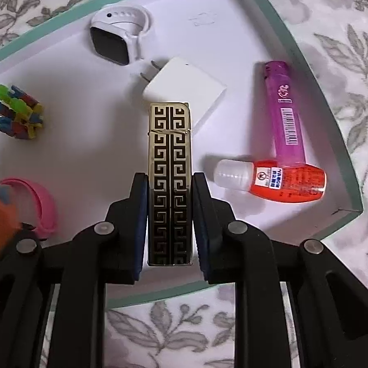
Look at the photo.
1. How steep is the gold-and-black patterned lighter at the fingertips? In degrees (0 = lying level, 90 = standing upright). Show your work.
Ends: lower (169, 265); upper (169, 102)
Axis, upper to lower (right, down, forward): x=0.01, y=1.00, z=-0.03
Up: x=-0.07, y=0.00, z=-1.00
Result: 2°.
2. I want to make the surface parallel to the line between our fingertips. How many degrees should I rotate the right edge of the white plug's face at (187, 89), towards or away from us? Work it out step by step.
Normal (right, down, forward): x=-0.06, y=0.00, z=-1.00
Line between the fingertips: x=1.00, y=-0.01, z=0.07
Result: Turn it 8° away from us.
